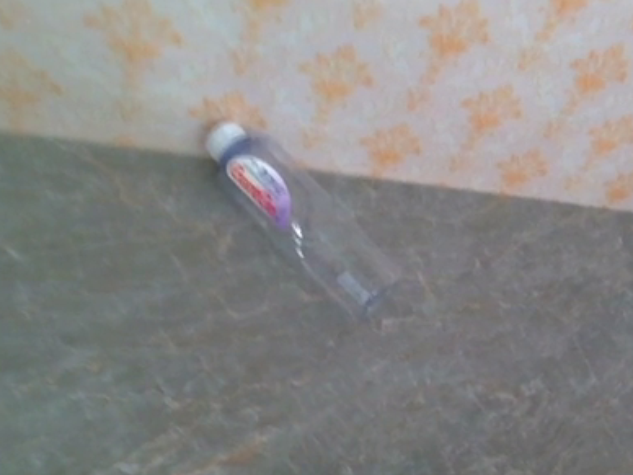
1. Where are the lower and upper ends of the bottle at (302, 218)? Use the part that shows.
(383, 302) and (214, 126)
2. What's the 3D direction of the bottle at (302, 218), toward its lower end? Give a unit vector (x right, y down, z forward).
(0.67, 0.70, -0.25)
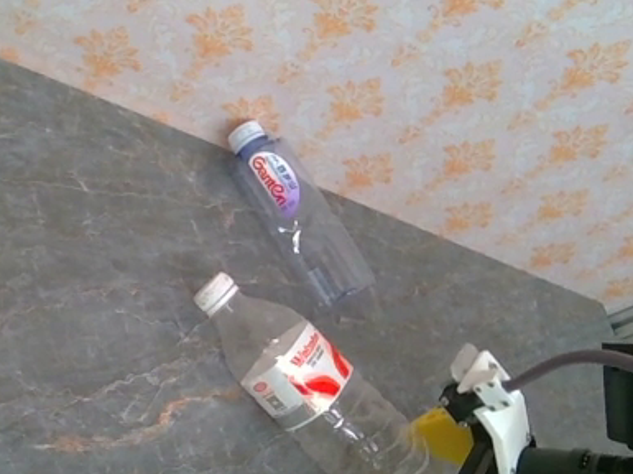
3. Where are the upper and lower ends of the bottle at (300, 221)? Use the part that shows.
(239, 125) and (360, 318)
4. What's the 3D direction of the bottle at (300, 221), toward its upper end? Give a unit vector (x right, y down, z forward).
(-0.53, -0.85, 0.06)
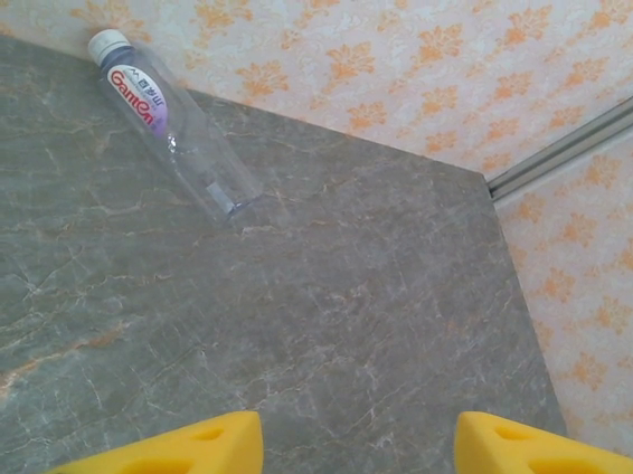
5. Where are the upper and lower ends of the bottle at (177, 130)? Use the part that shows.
(100, 31) and (240, 211)
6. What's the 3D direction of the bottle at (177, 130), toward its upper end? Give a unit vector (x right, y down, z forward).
(-0.60, -0.80, -0.07)
